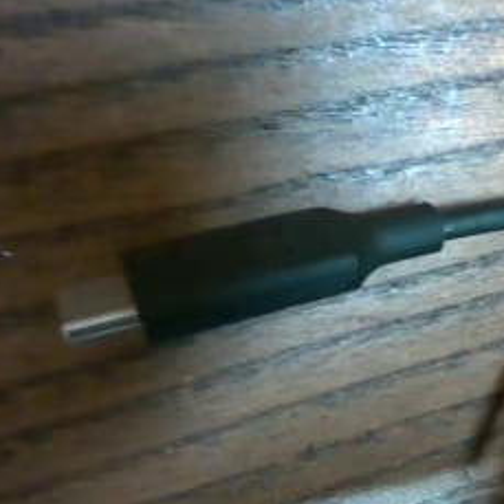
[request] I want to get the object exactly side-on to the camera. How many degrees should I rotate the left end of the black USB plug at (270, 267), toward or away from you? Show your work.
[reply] Ends: left (58, 321); right (444, 222)
Axis, right to left (right, down, forward): (-0.96, 0.28, -0.08)
Result: Turn it 6° away from me.
